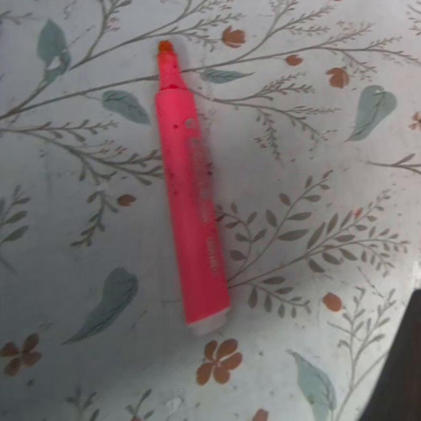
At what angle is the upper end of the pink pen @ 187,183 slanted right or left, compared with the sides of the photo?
9° left.

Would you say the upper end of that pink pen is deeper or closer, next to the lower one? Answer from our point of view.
Deeper.

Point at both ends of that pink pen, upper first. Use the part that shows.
165,41 and 211,329

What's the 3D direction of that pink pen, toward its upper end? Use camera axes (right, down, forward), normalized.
(-0.21, -0.97, 0.12)

